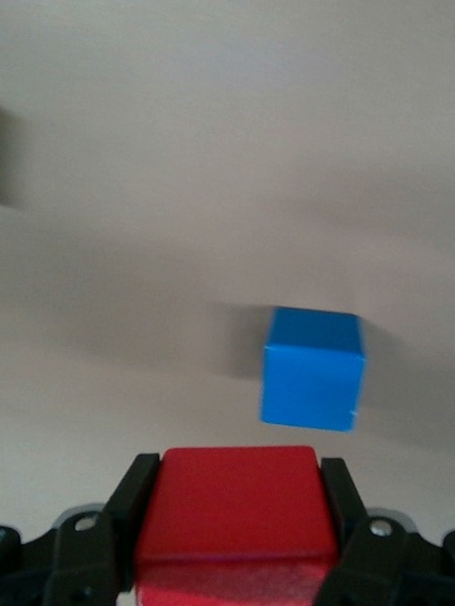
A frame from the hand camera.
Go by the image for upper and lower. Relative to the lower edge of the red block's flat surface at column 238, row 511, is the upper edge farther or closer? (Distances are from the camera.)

Farther

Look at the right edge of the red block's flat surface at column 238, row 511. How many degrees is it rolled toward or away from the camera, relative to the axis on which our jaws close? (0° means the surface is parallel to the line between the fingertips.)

1° away from the camera

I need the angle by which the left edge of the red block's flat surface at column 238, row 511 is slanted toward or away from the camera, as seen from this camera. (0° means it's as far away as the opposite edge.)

2° away from the camera

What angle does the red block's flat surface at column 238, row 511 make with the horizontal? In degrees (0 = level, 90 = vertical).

88°

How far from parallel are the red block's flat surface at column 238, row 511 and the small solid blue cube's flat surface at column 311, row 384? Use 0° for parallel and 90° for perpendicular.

87°

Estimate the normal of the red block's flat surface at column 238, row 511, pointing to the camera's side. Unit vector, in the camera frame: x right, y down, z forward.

[-0.02, -0.94, -0.35]

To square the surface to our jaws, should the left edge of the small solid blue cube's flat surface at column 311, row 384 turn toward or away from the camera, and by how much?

Turn it 7° toward the camera

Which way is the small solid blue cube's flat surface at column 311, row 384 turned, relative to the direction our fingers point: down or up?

Down

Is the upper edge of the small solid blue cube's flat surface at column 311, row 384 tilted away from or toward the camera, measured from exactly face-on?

Toward the camera

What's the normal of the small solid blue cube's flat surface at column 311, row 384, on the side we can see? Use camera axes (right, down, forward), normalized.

[-0.20, 0.39, -0.90]

